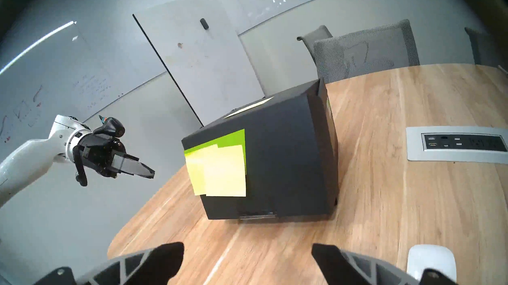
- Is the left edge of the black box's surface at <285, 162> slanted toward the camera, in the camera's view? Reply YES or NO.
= NO
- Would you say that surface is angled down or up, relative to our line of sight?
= down
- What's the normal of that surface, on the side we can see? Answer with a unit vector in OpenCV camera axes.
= x=-0.38, y=0.20, z=-0.90
